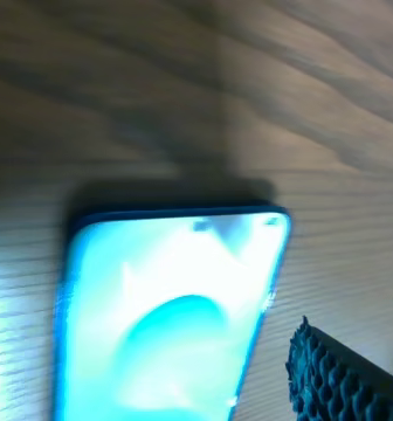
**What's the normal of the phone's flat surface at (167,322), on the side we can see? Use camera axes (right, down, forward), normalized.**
x=0.56, y=0.37, z=-0.74

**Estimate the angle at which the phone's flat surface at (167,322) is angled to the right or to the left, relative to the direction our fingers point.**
27 deg right.

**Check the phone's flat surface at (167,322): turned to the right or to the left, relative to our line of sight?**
Right.

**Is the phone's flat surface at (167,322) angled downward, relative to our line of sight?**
Yes.

